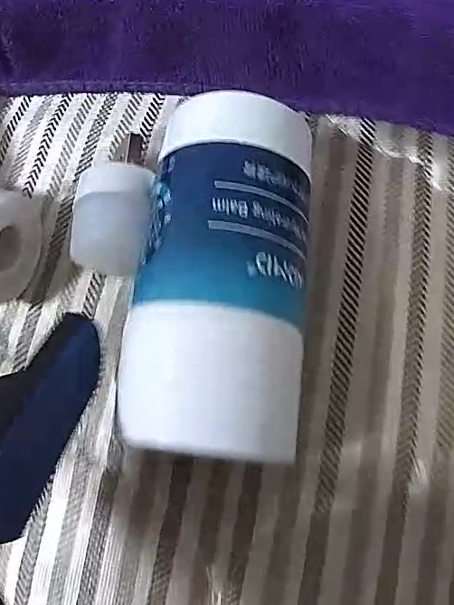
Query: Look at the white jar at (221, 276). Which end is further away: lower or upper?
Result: Upper
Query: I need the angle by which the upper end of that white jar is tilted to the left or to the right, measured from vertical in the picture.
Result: 5 degrees right
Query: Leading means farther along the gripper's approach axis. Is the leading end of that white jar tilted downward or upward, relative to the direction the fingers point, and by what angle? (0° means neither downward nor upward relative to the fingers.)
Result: 45 degrees up
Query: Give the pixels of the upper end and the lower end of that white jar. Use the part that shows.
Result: (242, 92) and (206, 460)
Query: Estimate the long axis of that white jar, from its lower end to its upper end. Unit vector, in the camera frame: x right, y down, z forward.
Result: (0.09, -0.96, 0.28)
